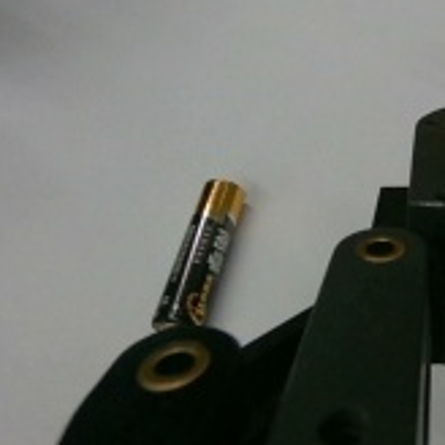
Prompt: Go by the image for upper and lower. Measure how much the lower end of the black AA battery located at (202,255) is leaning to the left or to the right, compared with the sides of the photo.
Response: 20 deg left

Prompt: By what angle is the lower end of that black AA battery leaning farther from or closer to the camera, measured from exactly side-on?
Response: 18 deg closer

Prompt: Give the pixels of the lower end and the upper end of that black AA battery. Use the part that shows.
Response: (173,333) and (229,182)

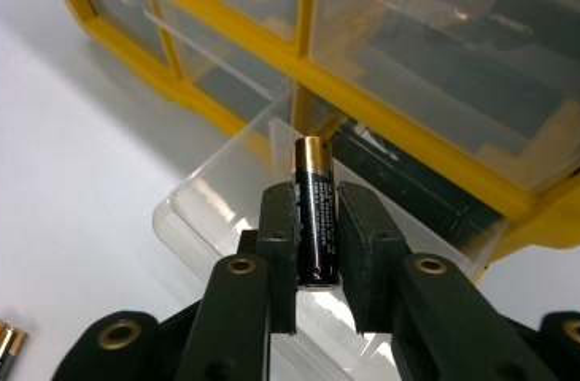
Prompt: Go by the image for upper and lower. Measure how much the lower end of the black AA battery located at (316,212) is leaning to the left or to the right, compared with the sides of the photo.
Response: 4 deg right

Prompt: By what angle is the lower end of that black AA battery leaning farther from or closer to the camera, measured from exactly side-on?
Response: 19 deg closer

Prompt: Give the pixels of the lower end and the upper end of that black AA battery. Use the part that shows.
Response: (321,289) and (310,136)

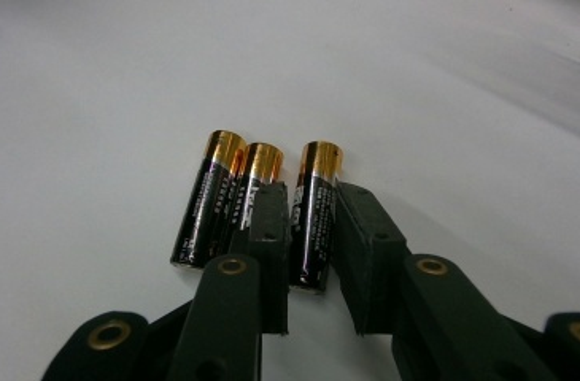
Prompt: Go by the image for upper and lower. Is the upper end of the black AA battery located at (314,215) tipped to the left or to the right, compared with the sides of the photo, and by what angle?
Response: 6 deg right

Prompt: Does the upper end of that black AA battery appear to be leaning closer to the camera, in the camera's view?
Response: no

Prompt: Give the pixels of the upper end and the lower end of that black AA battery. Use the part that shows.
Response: (322,141) and (306,291)

